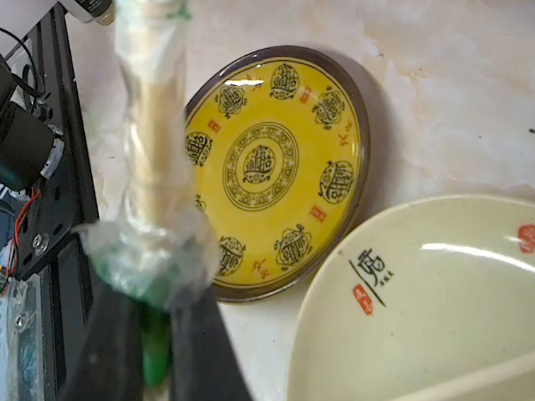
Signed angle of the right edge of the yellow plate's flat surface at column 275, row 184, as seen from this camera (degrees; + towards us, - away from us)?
34

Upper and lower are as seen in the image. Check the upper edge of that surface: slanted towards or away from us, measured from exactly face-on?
Away

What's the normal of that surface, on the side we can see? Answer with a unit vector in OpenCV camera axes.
x=-0.52, y=-0.38, z=-0.77

